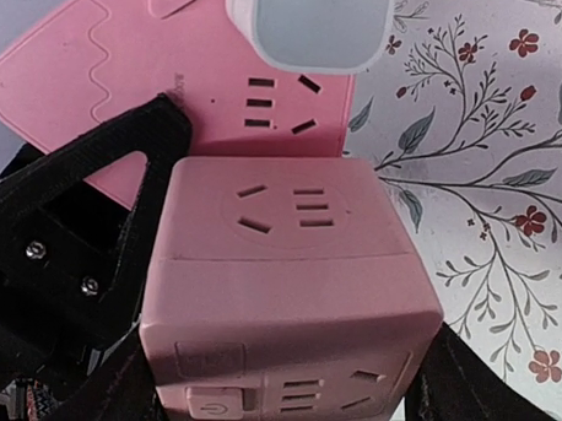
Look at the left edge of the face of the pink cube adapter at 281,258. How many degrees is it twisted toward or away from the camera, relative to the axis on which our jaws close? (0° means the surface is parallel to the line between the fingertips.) toward by 6 degrees
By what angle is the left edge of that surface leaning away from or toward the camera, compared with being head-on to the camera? toward by 6 degrees
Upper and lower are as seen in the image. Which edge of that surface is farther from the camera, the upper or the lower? upper
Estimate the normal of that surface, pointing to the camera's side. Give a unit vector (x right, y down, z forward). [0.07, -0.77, -0.64]
